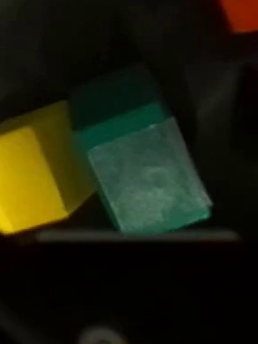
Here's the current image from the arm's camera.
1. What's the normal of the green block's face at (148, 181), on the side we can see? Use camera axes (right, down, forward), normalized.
x=0.10, y=0.42, z=-0.90
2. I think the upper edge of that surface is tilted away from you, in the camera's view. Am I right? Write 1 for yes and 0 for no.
0
